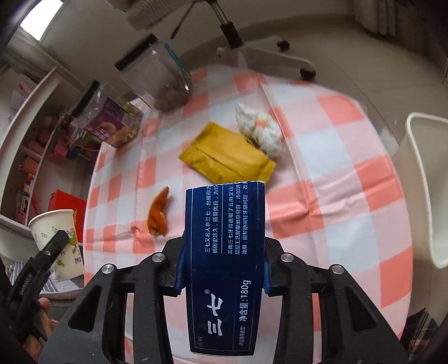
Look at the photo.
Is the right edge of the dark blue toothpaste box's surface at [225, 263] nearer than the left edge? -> Yes.
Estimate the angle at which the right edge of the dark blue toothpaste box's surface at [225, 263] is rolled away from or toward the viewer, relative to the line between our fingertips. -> Toward by 11 degrees.
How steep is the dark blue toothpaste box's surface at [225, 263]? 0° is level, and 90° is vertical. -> 15 degrees.
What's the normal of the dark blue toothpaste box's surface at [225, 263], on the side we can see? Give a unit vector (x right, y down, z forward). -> [-0.18, -0.27, -0.95]
